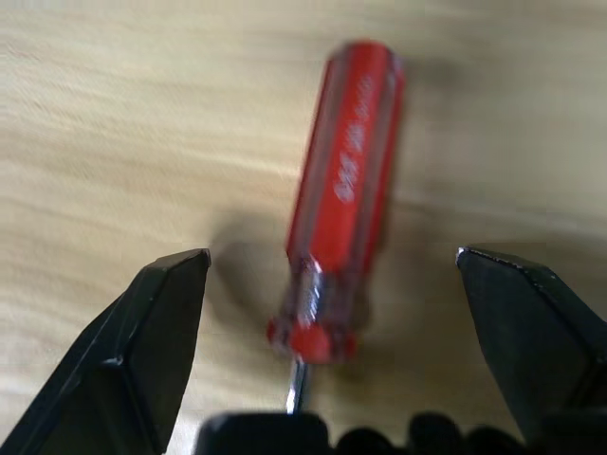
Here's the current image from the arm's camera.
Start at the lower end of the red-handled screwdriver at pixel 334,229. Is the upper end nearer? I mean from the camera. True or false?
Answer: False.
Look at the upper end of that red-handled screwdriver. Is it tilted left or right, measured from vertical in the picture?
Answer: Right.
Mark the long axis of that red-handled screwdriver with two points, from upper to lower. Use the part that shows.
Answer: 372,41 and 296,414
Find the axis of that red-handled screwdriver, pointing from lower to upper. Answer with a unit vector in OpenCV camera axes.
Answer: [0.21, -0.97, 0.14]
